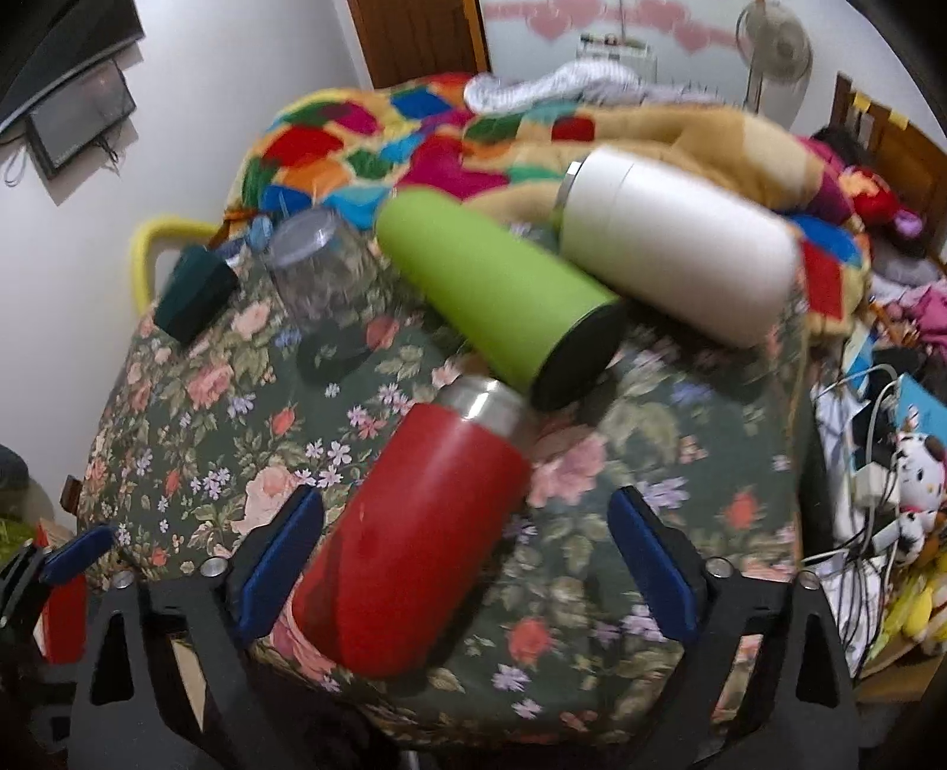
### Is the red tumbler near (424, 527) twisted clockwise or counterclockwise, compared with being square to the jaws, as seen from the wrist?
Clockwise

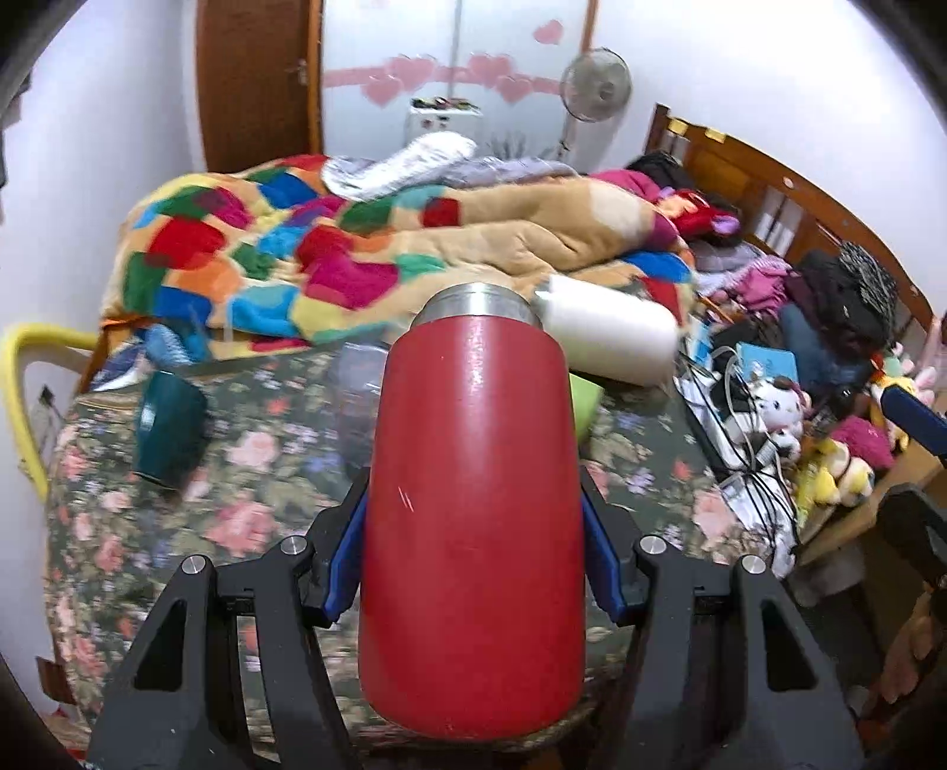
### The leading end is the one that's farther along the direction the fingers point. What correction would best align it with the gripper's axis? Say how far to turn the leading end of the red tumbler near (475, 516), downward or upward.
Turn it downward by 48 degrees

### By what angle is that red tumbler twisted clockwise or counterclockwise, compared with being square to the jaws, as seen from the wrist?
Clockwise by 2 degrees

